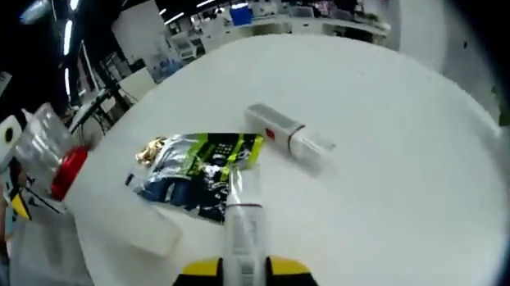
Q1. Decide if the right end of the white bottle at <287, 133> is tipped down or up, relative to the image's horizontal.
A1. Down.

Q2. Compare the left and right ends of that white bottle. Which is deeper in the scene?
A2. Left.

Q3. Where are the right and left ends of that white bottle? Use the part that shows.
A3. <326, 160> and <246, 108>

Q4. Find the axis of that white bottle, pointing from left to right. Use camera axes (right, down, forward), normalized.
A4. (0.60, 0.48, -0.64)

